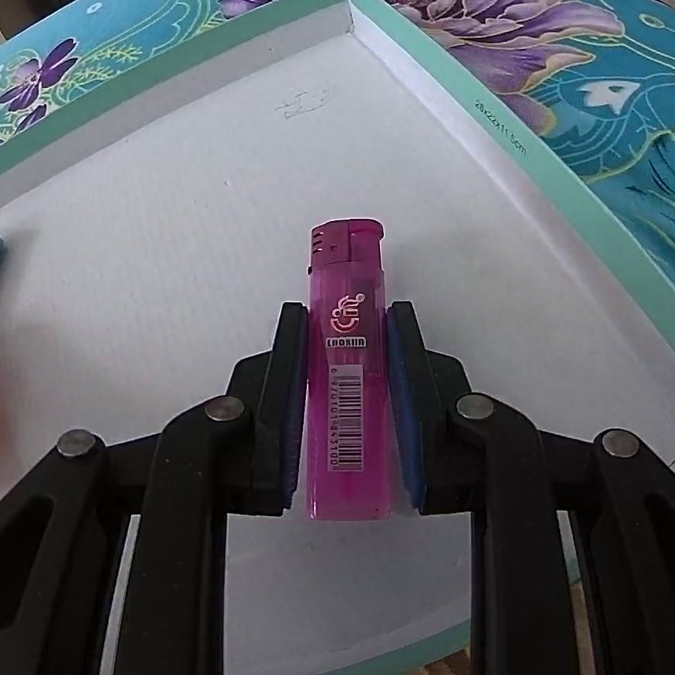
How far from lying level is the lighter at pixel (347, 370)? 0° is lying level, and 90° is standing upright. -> 0°
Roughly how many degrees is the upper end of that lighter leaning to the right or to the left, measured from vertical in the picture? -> left by 1°
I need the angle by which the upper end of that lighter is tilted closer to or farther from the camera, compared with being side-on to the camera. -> farther by 18°
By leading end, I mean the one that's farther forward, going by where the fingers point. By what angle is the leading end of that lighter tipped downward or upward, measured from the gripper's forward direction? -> up by 38°
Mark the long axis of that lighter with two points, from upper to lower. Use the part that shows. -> (344, 218) and (349, 521)
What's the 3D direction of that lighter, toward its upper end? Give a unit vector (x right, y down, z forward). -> x=-0.01, y=-0.94, z=0.34
